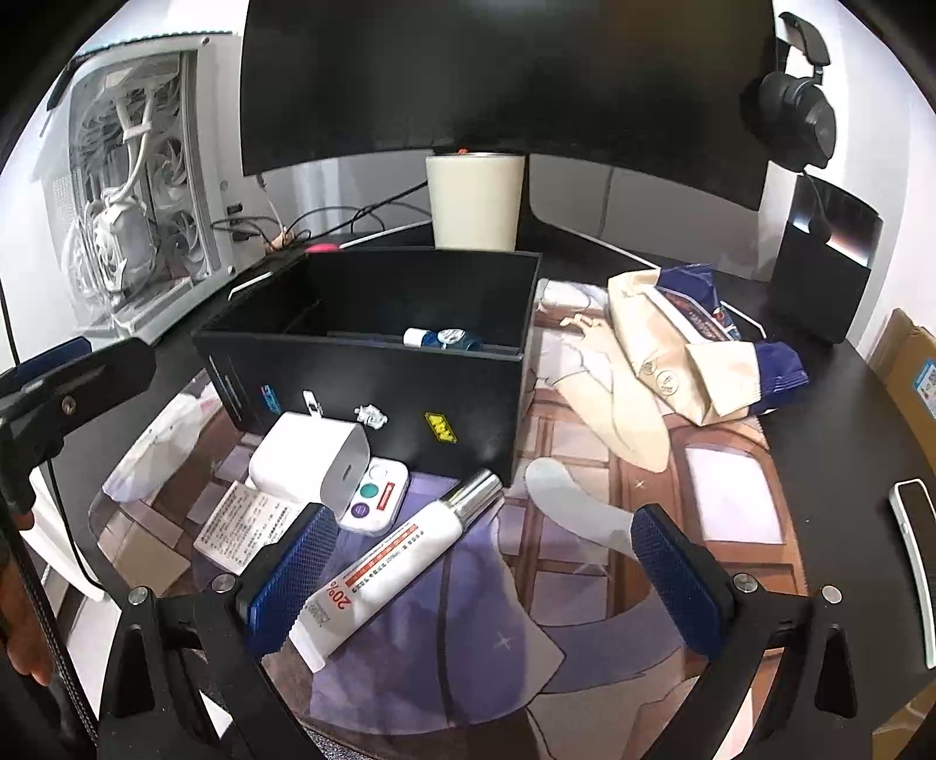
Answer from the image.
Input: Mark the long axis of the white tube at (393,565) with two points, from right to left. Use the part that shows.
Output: (495,474) and (290,649)
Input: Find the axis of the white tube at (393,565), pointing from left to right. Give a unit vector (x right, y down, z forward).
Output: x=0.70, y=-0.50, z=0.51
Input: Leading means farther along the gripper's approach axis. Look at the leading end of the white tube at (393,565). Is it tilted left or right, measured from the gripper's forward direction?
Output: right
